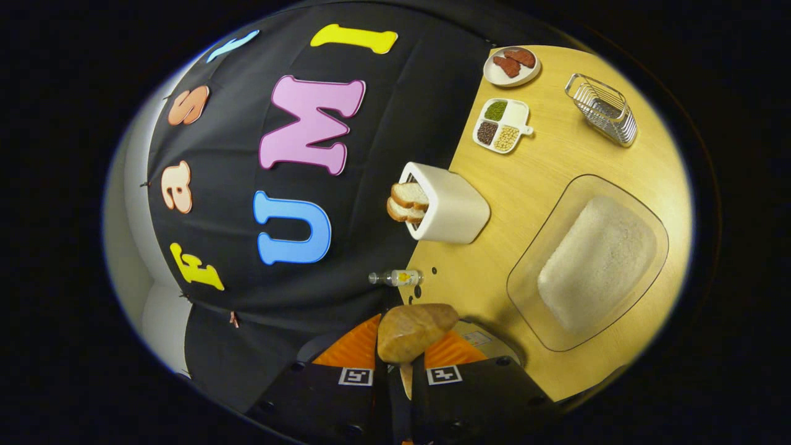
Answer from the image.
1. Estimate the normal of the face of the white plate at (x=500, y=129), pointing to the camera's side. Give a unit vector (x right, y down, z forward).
x=-0.94, y=-0.07, z=-0.34
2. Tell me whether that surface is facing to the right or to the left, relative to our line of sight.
Left.
